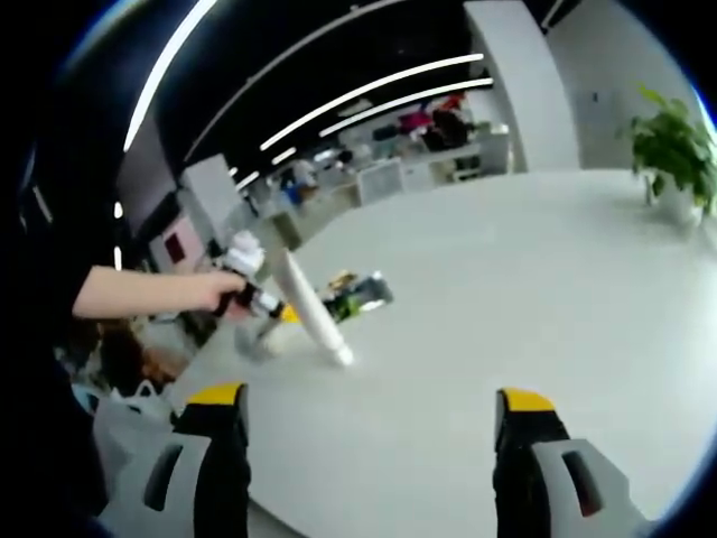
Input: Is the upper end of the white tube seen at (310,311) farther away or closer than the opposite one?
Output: Closer.
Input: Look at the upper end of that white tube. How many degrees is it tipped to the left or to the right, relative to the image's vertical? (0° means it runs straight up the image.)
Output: Left by 33 degrees.
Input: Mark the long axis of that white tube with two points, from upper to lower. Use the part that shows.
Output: (276,254) and (348,365)
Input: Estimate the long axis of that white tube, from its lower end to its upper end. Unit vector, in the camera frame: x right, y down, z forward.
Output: (-0.39, -0.82, -0.41)
